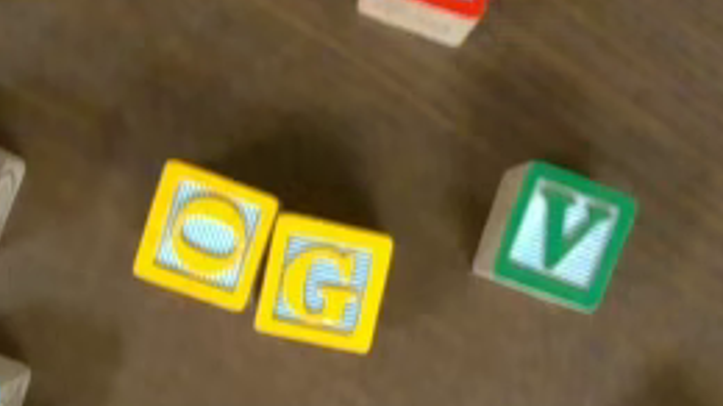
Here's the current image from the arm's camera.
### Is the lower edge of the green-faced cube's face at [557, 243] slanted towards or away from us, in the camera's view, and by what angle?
away by 5°

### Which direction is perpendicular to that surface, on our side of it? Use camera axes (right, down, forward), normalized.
x=-0.06, y=0.04, z=-1.00

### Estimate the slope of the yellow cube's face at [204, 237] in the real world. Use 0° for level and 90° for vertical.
1°

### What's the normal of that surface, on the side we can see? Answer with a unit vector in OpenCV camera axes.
x=0.05, y=-0.05, z=-1.00

